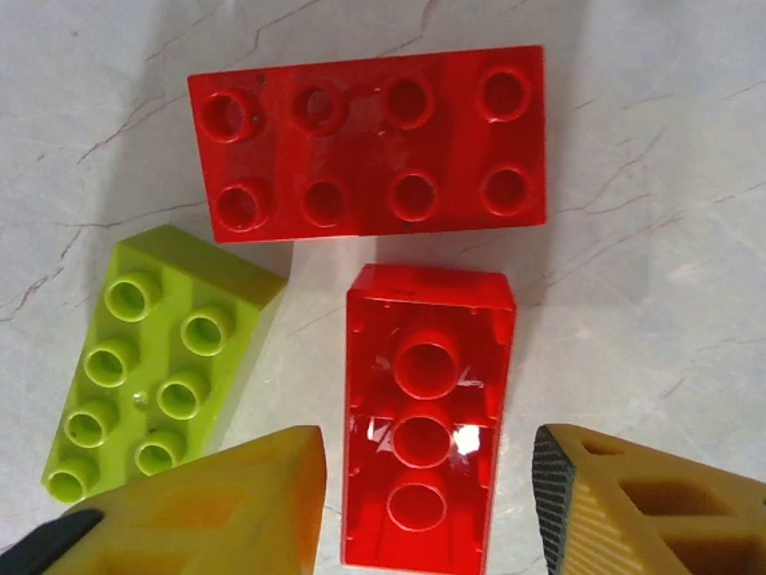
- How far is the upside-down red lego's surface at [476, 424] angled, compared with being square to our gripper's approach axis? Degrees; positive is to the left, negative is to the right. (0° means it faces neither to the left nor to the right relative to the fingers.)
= 3
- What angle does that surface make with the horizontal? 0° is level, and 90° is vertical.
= 1 degree
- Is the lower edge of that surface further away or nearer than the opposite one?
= Further away
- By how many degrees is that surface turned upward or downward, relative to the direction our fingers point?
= 11 degrees upward
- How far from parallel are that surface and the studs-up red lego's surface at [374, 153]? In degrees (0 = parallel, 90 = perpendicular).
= 1 degree
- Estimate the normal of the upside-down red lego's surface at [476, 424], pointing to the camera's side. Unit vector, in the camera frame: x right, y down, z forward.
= x=-0.12, y=0.33, z=-0.94
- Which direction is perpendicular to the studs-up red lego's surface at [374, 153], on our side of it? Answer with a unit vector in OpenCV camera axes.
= x=-0.14, y=0.31, z=-0.94
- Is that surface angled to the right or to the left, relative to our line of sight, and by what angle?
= 9 degrees to the left
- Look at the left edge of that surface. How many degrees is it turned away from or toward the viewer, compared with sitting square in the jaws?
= 4 degrees away from the viewer
